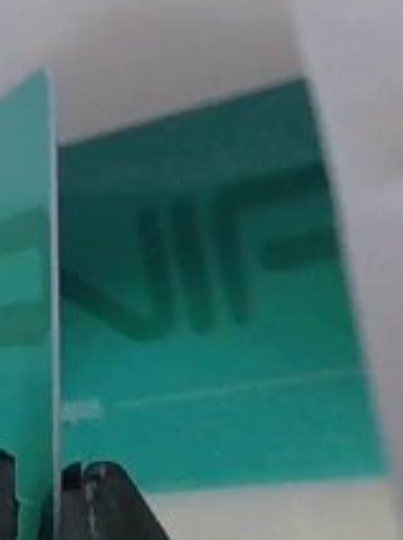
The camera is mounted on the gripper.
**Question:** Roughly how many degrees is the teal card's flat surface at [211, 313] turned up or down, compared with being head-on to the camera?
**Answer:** 0°

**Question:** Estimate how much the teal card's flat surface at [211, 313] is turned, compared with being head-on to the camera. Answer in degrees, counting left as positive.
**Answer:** 20

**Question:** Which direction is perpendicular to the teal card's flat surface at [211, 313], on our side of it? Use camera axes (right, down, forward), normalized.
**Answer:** (-0.35, -0.04, -0.94)

